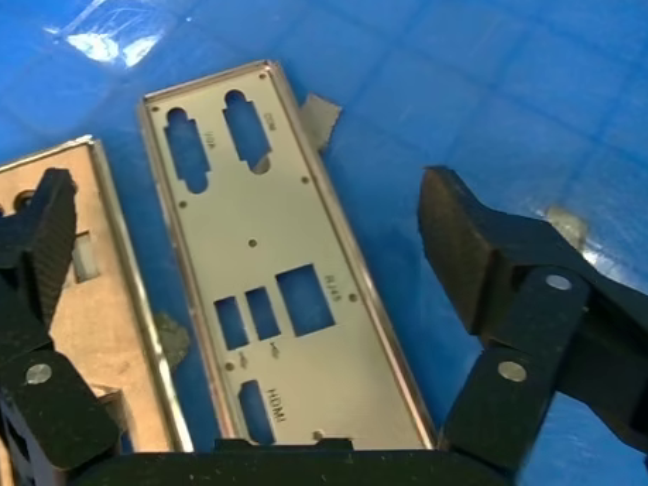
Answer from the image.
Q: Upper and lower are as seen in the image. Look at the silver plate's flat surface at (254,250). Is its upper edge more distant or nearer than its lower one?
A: More distant
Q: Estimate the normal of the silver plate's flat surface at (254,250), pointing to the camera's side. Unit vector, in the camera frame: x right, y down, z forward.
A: (0.07, -0.34, -0.94)
